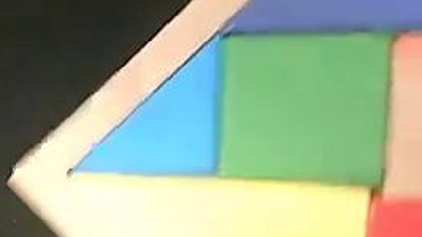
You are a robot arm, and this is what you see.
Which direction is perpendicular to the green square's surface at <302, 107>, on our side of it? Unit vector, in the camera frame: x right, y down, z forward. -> (0.11, -0.06, -0.99)
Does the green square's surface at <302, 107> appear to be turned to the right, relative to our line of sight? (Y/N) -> Y
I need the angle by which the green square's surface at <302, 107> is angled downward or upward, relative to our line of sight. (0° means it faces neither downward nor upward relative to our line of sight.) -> 4° up
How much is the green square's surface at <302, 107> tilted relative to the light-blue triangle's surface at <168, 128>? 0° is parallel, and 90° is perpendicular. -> 3°
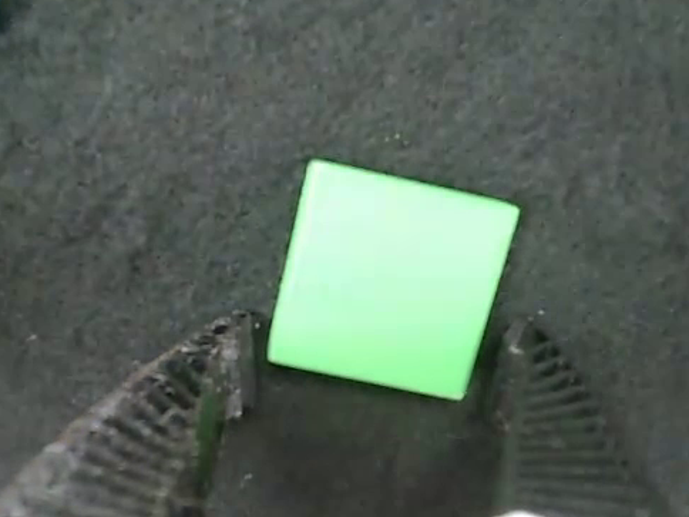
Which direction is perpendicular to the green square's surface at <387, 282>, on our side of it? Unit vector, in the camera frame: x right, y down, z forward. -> (0.09, 0.19, -0.98)
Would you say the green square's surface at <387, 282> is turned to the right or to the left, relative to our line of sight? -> right
